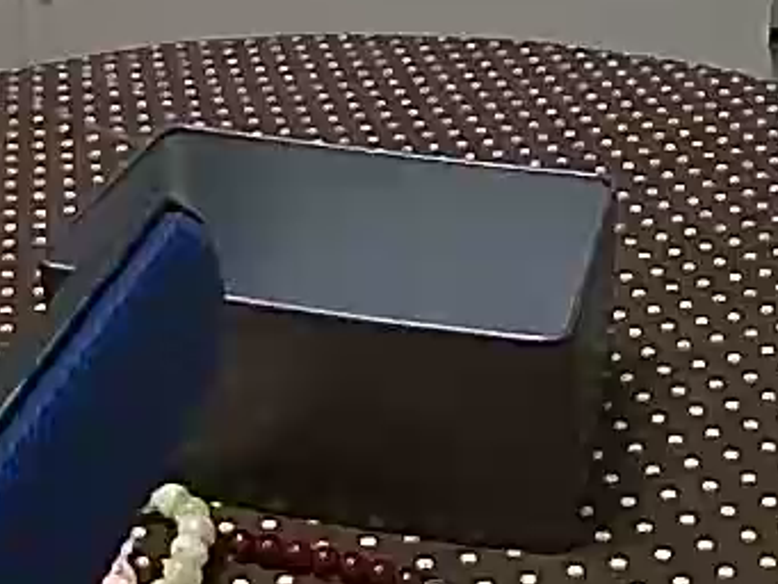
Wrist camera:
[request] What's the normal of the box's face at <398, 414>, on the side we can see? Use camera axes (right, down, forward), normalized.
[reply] x=-0.25, y=0.50, z=-0.83
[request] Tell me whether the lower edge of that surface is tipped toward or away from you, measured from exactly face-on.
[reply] Away from me
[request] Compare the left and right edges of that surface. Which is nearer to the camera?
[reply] The right edge
